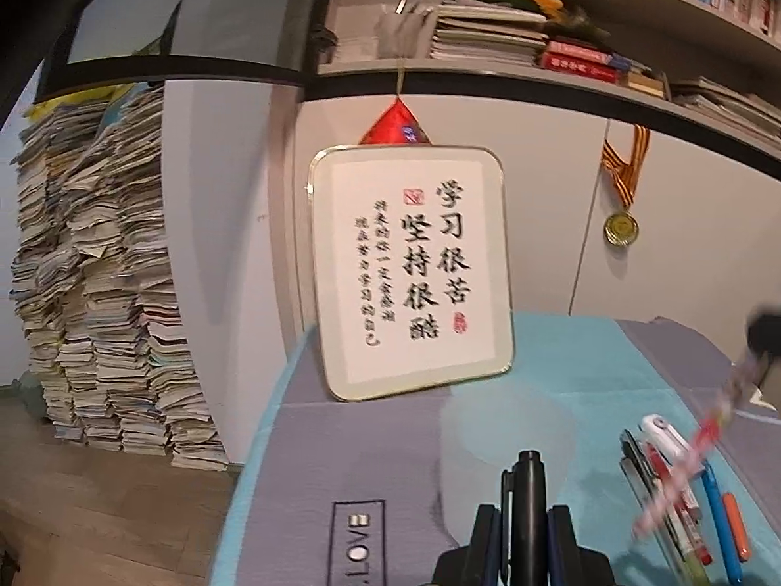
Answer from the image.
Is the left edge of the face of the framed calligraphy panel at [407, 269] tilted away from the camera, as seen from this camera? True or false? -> false
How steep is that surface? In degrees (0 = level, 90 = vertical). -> 65 deg
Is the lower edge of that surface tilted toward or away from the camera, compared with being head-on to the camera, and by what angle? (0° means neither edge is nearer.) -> 7 deg toward the camera
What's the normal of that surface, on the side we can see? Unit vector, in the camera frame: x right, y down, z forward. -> [0.17, -0.07, -0.98]
